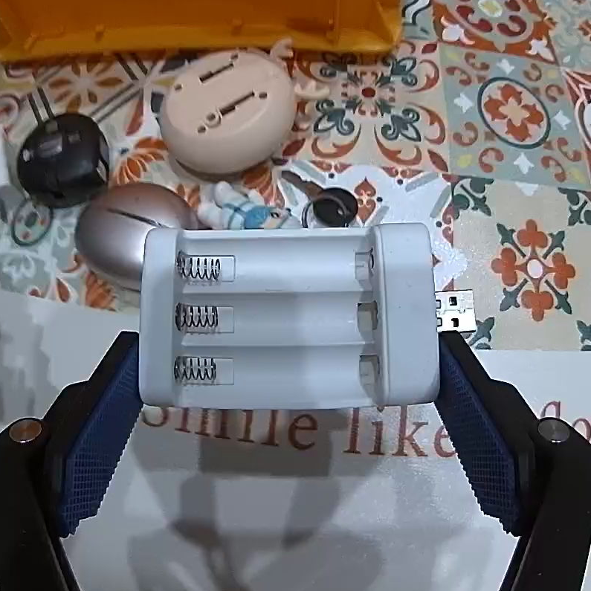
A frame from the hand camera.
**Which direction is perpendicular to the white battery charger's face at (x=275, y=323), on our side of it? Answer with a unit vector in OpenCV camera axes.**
x=0.04, y=-0.14, z=-0.99

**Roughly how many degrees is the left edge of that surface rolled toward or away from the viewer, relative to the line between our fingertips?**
1 degree toward.

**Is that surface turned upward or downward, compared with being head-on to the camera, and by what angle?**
5 degrees up.

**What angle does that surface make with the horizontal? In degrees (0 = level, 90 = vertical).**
7 degrees.

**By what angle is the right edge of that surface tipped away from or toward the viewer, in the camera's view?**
0 degrees.

